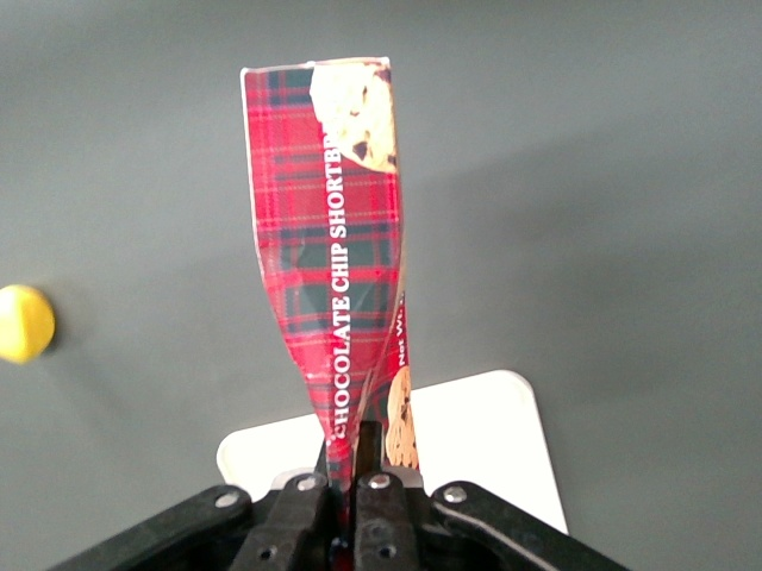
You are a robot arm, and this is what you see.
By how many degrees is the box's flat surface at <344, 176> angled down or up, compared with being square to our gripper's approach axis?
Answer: 0 degrees.
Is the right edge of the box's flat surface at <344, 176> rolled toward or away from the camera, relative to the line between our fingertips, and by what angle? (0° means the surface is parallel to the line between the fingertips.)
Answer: 5 degrees away.
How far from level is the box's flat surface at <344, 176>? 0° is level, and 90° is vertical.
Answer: 12 degrees.
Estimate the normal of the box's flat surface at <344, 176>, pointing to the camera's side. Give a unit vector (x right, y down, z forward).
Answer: x=0.08, y=0.15, z=-0.99
